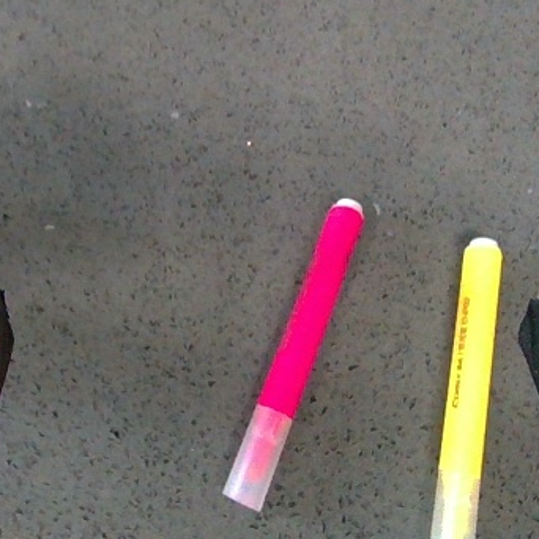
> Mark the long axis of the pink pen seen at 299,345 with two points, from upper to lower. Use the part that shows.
351,200 and 242,504
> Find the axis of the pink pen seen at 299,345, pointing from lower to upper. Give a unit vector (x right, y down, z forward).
[0.36, -0.88, 0.30]
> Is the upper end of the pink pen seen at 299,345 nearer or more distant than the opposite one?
More distant.
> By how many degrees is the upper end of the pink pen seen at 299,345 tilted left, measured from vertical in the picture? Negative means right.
-20
